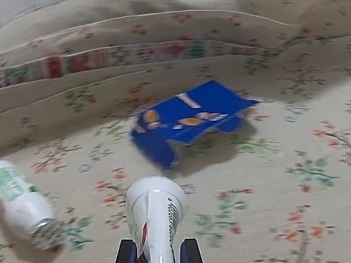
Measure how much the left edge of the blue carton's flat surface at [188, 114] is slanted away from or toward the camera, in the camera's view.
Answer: Away from the camera by 5°
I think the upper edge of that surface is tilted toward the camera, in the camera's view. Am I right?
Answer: No
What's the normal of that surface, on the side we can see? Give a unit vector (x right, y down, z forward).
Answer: x=-0.08, y=-0.75, z=-0.65
